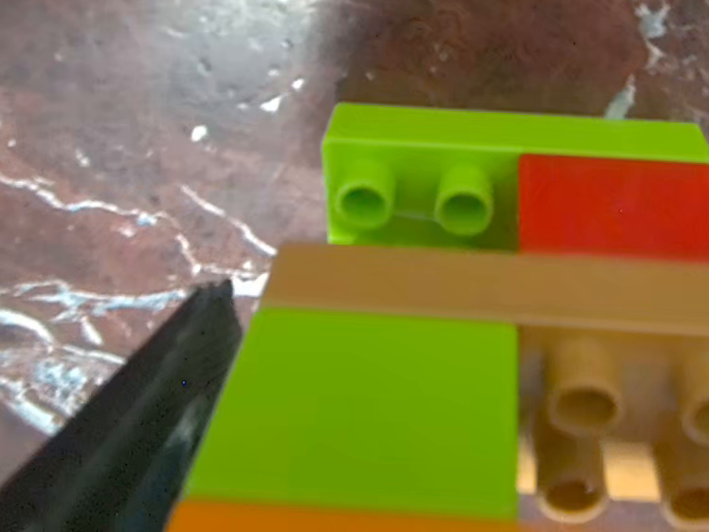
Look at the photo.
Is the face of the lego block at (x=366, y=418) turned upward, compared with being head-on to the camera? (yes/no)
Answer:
yes
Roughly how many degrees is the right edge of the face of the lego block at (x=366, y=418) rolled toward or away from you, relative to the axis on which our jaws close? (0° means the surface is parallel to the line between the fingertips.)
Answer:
away from me by 2 degrees
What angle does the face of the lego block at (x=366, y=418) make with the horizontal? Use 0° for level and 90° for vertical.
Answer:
89 degrees
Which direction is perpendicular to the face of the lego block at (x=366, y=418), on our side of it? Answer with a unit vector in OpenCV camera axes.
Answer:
[-0.07, -0.68, -0.73]
